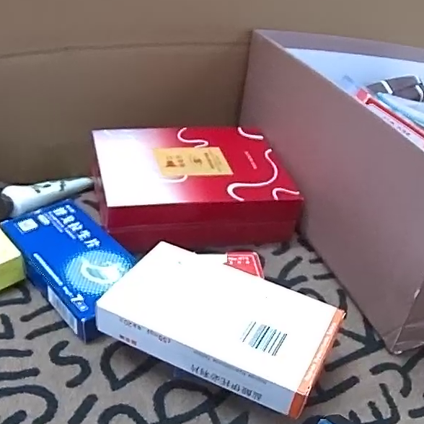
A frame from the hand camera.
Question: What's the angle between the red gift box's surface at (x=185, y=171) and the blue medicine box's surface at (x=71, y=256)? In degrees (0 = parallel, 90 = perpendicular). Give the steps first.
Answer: Normal (right, down, forward): x=0.15, y=-0.78, z=-0.60
Other normal: x=0.12, y=-0.82, z=-0.56
Result: 4°

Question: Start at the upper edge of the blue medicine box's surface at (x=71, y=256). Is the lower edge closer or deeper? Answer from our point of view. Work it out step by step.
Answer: Normal (right, down, forward): x=0.12, y=-0.82, z=-0.56
Result: closer

